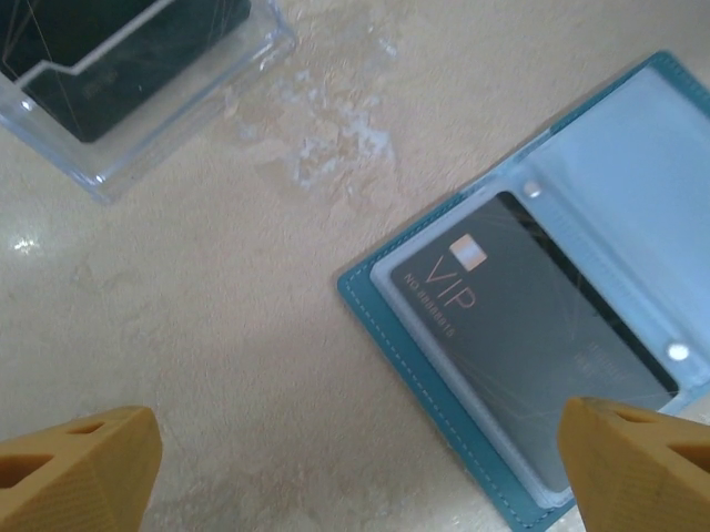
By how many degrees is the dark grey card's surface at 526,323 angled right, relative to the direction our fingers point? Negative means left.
-2

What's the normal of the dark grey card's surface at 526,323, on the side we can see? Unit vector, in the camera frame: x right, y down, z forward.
[-0.02, -0.18, -0.98]

